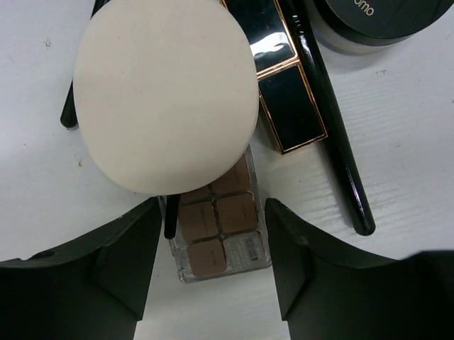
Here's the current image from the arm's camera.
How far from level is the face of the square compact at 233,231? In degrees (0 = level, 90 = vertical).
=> 5 deg.
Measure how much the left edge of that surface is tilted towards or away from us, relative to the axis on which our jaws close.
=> Towards by 2 deg.
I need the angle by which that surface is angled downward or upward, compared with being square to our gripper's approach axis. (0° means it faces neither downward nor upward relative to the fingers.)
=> Up by 45 deg.
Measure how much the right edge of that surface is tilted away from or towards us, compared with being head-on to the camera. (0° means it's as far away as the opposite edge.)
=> Away by 3 deg.
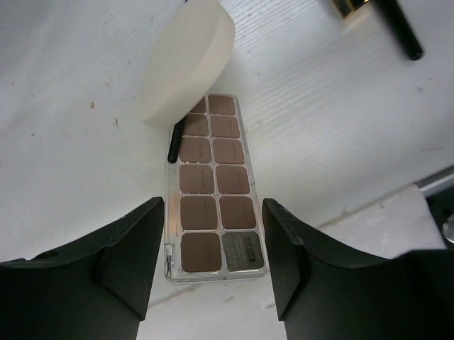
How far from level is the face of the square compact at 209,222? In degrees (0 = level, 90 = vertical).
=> 54 deg.
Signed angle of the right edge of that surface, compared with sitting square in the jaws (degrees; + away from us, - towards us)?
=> 6
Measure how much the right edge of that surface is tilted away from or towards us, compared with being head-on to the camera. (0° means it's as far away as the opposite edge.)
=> Away by 3 deg.
